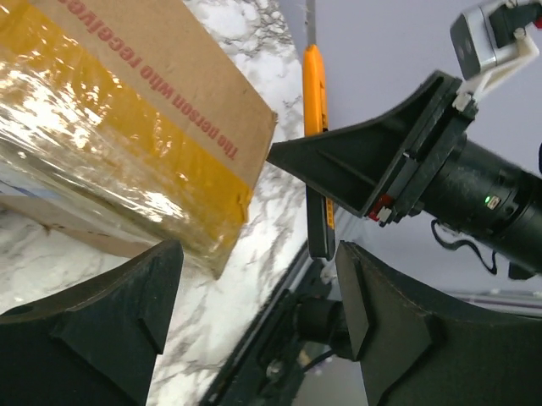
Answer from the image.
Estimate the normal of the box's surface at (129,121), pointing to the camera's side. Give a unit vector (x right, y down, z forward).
x=0.76, y=-0.06, z=-0.65
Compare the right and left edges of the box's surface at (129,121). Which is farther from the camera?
the right edge
